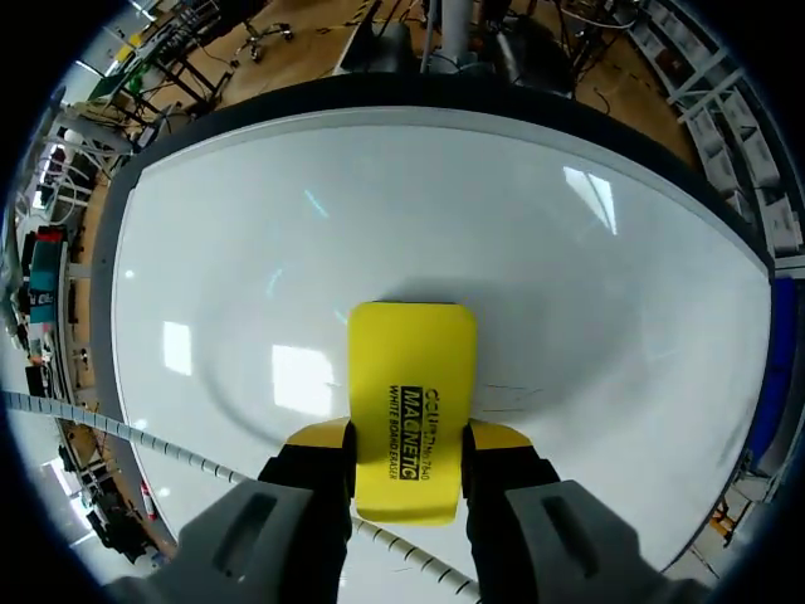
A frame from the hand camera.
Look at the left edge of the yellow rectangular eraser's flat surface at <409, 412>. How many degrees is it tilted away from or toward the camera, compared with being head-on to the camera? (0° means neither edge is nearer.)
3° away

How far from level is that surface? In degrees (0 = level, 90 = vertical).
2°

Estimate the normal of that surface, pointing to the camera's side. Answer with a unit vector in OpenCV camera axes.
x=-0.08, y=-0.05, z=-1.00

